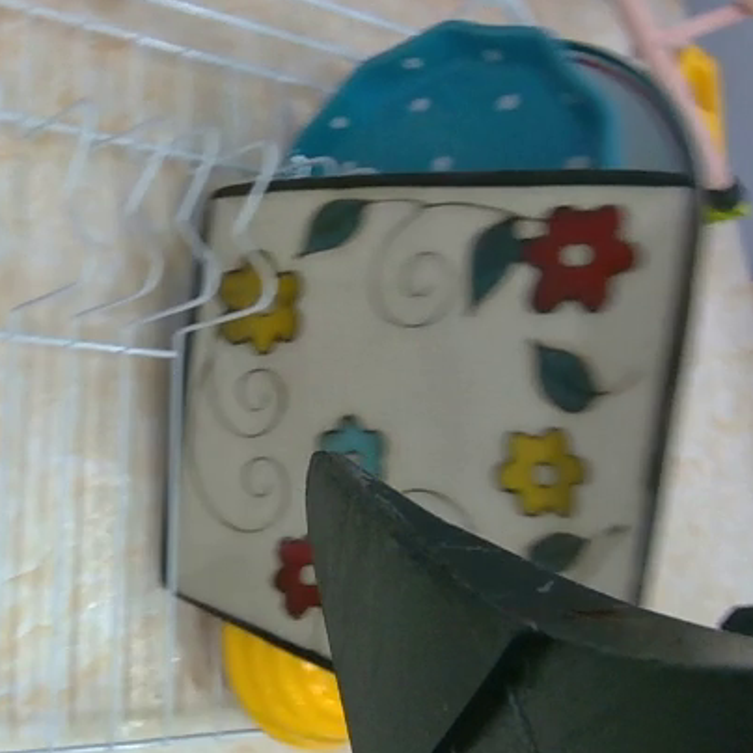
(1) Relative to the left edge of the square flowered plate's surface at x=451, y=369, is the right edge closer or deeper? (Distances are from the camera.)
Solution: Closer
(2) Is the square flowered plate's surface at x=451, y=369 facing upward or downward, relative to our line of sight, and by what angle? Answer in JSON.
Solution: {"direction": "up", "degrees": 4}
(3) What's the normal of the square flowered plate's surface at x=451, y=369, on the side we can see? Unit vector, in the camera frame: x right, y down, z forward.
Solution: (-0.48, -0.06, -0.88)
